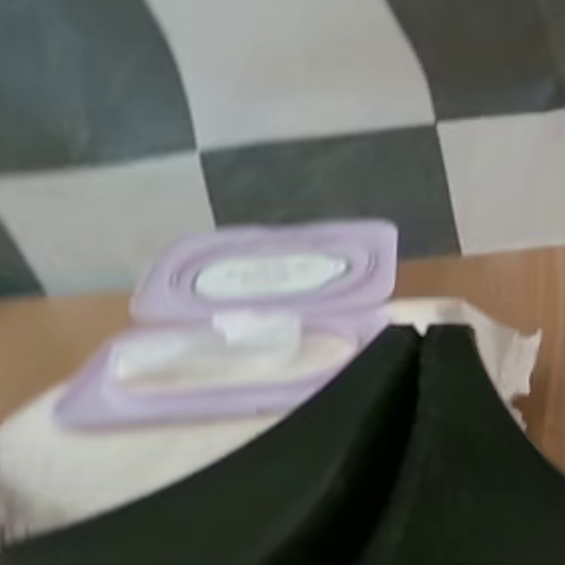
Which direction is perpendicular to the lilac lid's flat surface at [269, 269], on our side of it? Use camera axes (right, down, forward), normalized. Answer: x=-0.17, y=-0.81, z=-0.56
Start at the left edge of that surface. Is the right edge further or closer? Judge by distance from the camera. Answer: closer
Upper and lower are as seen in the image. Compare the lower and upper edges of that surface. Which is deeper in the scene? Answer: upper
